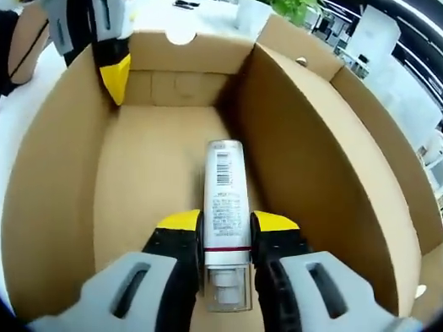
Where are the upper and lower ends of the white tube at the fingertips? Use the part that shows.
<225, 140> and <225, 311>
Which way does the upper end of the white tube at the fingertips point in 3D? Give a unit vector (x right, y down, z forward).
x=0.00, y=-0.88, z=0.48
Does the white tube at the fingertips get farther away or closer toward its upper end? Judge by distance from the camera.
Farther away
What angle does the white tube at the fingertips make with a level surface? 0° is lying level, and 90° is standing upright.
3 degrees
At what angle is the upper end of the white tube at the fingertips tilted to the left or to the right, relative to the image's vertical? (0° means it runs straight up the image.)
0 degrees
